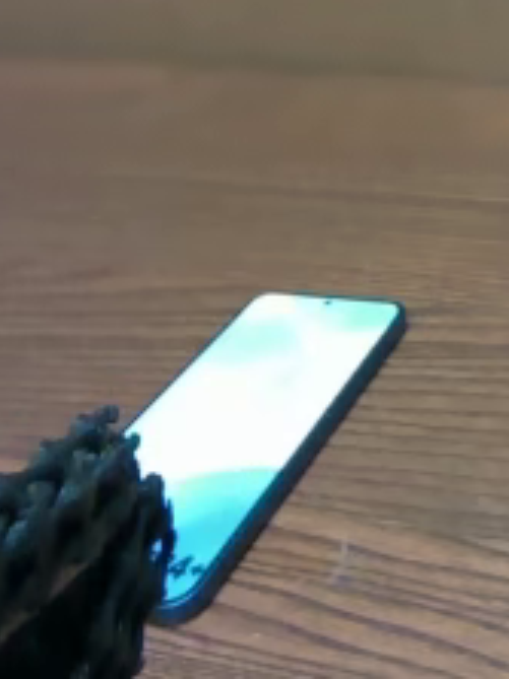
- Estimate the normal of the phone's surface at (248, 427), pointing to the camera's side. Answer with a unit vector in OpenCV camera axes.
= (-0.25, -0.80, -0.54)
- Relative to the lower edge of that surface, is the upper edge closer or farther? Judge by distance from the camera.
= farther
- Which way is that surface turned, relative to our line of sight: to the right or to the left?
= left
